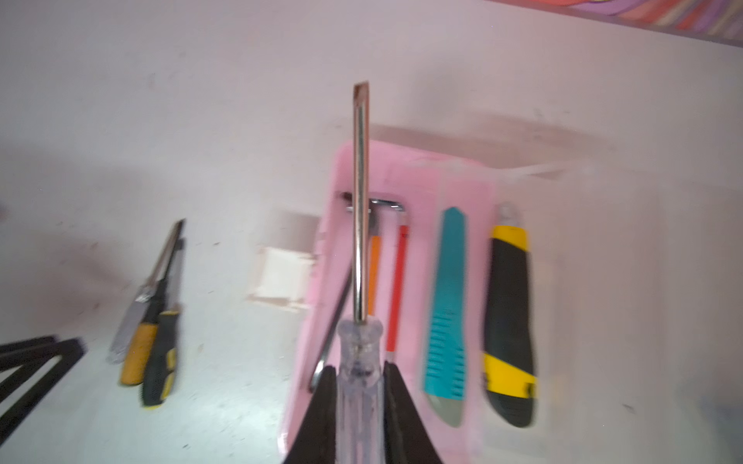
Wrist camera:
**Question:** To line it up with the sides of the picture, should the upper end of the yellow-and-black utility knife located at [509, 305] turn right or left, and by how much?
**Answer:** turn it right by 1°

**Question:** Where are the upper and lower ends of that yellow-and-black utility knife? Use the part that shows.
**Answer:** [508, 202] and [511, 424]

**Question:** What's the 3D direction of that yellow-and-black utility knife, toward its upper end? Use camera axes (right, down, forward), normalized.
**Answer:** [0.12, -0.96, 0.25]

